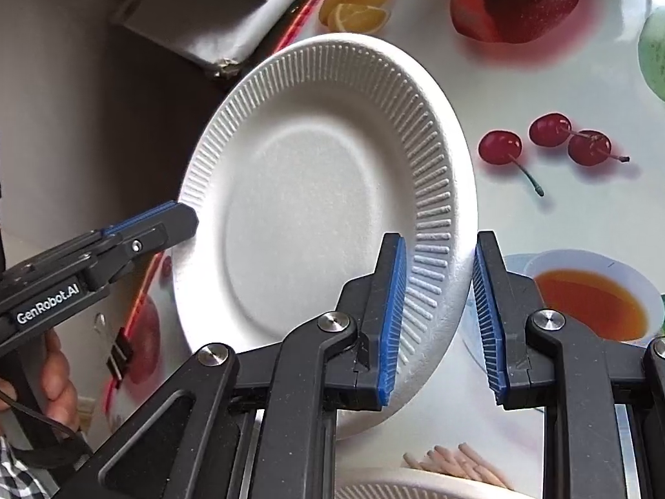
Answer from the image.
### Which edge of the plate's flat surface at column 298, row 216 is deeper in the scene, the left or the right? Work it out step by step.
Normal (right, down, forward): x=-0.65, y=-0.12, z=-0.75
Result: left

